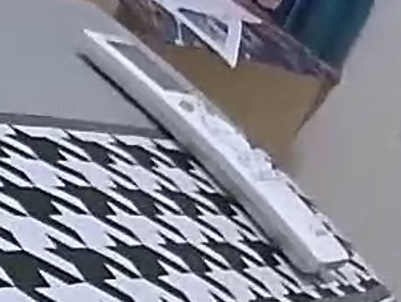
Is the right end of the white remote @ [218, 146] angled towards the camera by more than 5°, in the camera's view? Yes
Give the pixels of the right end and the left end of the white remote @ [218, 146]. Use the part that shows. [340, 278] and [84, 28]
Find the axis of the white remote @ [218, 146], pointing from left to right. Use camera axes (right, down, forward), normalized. x=0.69, y=0.61, z=-0.40
